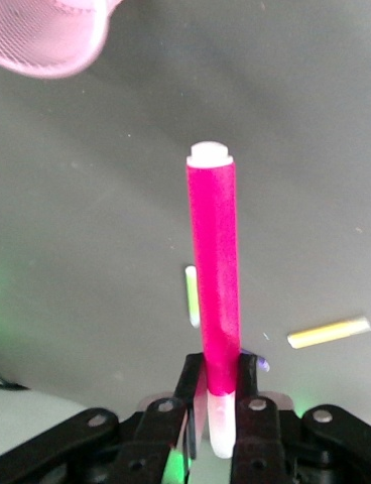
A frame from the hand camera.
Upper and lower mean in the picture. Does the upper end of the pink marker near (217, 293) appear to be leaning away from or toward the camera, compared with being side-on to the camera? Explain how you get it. Ends: upper (210, 142); lower (225, 457)
Axis, lower to upper (right, down, forward): [-0.07, -0.92, -0.38]
Result: toward the camera
